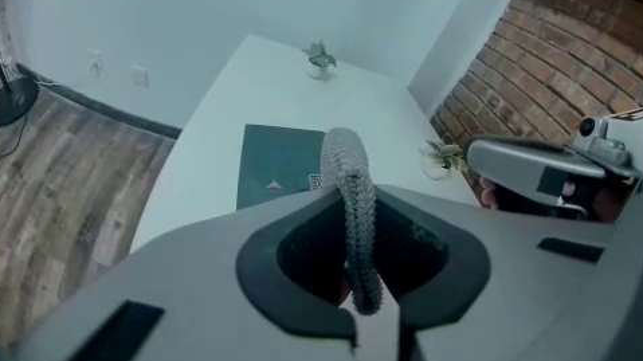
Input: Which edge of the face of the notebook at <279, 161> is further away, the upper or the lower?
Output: the upper edge
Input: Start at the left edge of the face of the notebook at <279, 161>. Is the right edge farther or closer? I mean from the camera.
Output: farther
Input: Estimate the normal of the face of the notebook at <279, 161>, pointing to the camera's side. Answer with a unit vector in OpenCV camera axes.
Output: (0.27, -0.51, -0.82)
